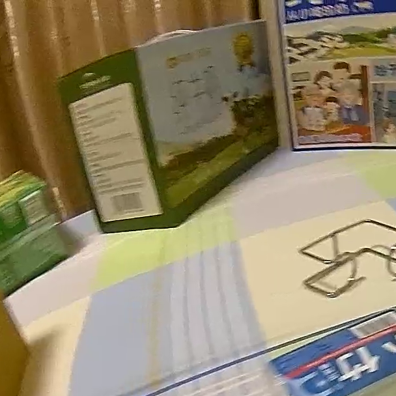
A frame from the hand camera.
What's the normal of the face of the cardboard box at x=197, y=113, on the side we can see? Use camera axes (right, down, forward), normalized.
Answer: (0.81, -0.04, -0.59)
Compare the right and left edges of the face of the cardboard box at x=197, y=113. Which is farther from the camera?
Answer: right
